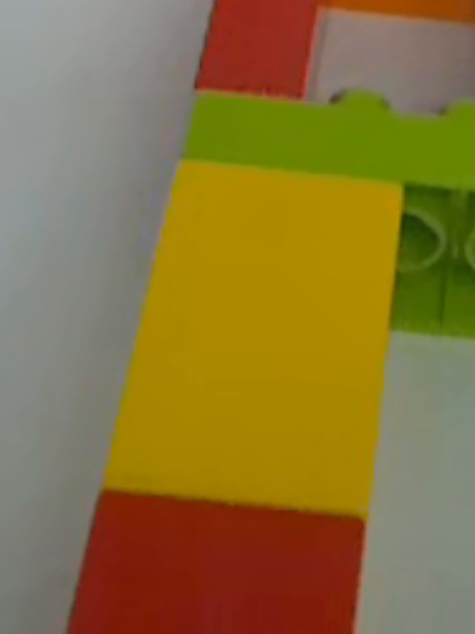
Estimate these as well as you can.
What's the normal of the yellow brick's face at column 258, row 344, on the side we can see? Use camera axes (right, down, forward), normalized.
[0.02, -0.52, -0.85]

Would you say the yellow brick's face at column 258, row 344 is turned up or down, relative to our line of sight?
Up.

